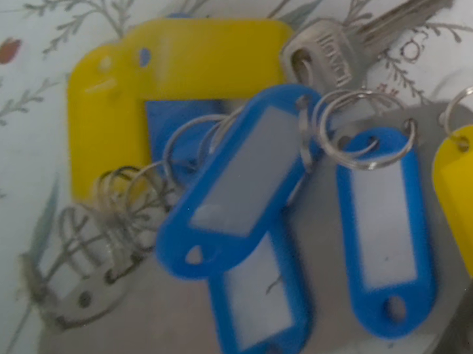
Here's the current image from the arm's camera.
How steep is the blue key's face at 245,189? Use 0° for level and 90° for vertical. 53 degrees
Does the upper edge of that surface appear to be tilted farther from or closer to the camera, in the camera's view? Closer
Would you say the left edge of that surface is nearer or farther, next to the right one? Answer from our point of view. Nearer
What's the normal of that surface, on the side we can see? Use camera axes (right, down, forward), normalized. (0.13, 0.40, -0.90)
